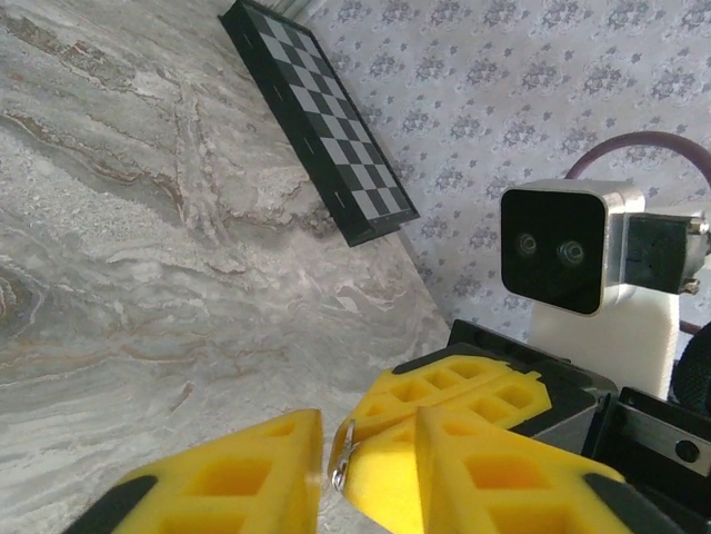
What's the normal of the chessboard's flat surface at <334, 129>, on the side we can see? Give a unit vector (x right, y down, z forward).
[0.75, -0.46, -0.49]

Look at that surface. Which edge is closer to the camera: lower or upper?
The lower edge.

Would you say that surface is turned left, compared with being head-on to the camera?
Nope.

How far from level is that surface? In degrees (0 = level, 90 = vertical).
0°.

